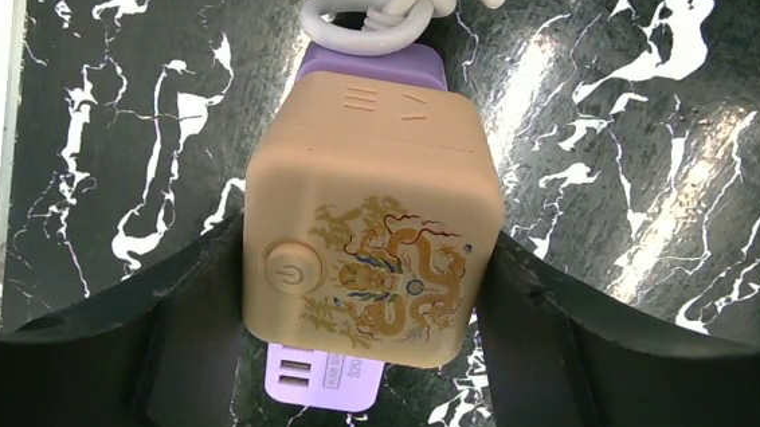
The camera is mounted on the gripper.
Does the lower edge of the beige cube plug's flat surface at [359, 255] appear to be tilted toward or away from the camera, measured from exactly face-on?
Away

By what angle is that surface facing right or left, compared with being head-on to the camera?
5 deg left

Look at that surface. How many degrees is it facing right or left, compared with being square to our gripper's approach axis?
3 deg left

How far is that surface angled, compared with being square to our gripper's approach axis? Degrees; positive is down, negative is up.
-28

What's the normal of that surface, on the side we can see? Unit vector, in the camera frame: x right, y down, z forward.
(-0.04, 0.46, -0.89)

